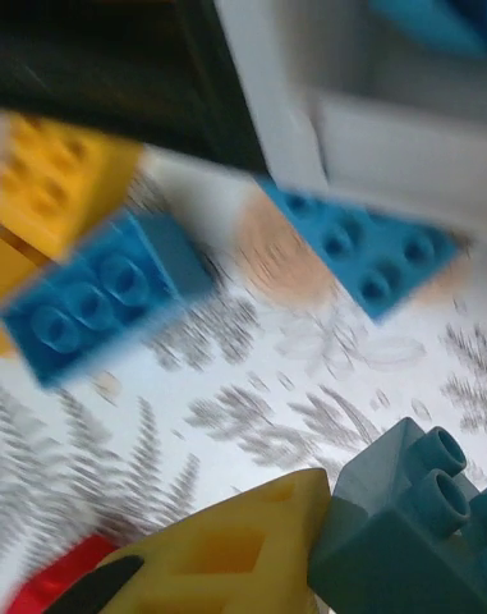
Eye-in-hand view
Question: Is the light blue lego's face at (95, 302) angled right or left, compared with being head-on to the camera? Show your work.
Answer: Normal (right, down, forward): (-0.46, 0.18, -0.87)
Result: Left.

